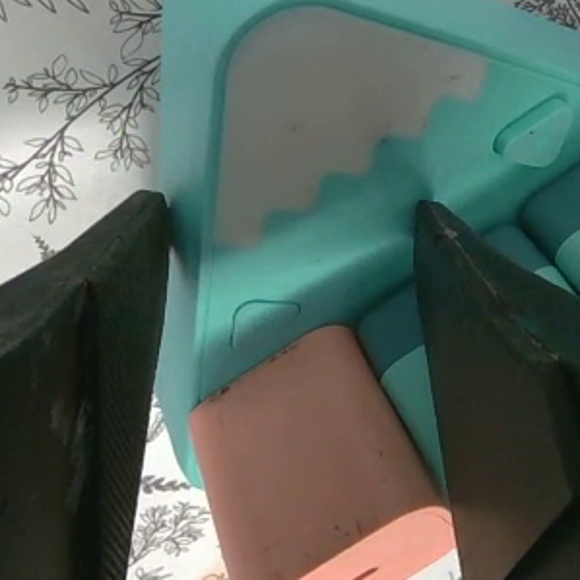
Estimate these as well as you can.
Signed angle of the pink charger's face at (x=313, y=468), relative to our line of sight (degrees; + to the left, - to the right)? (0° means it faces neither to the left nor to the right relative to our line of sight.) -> 19
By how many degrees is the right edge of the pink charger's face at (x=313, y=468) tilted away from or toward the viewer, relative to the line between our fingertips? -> Toward by 20 deg.
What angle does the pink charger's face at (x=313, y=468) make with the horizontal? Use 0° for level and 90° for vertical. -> 72 deg.
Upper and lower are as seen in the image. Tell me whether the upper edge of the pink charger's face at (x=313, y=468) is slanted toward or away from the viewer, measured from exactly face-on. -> Away.
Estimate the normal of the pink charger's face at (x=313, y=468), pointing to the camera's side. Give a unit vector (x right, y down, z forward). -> [-0.35, -0.38, -0.86]
